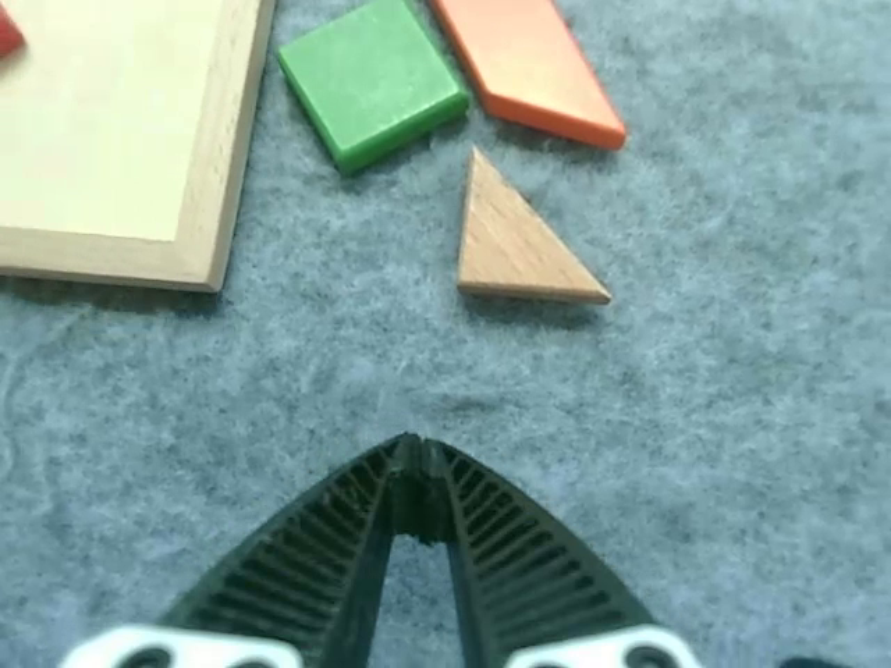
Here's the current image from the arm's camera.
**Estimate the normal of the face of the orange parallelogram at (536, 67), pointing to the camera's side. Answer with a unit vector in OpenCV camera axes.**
x=-0.03, y=-0.23, z=-0.97

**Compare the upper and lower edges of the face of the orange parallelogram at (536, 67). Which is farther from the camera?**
the upper edge

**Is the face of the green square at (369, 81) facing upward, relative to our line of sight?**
yes

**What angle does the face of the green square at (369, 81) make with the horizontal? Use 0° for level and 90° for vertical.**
1 degree

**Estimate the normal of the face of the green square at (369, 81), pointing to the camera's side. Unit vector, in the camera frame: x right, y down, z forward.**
x=-0.04, y=-0.21, z=-0.98

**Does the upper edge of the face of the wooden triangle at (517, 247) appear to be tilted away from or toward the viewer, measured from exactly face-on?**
away from the viewer

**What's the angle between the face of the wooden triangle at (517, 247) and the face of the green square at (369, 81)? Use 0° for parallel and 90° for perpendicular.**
1 degree

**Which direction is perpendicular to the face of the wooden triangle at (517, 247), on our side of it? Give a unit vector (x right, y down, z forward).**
x=-0.05, y=-0.23, z=-0.97

